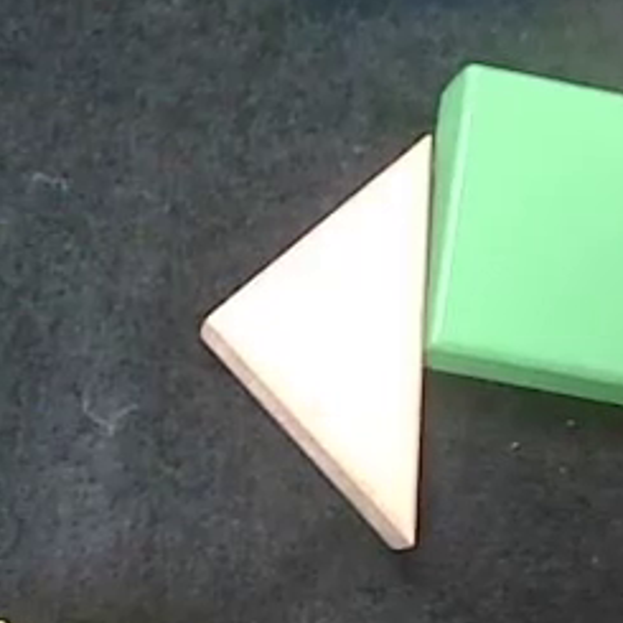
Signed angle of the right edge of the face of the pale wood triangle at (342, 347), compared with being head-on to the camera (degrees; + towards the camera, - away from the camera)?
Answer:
-17
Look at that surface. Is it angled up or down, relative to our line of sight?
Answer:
Up
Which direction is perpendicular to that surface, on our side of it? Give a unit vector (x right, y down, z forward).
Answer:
(0.27, -0.22, -0.94)
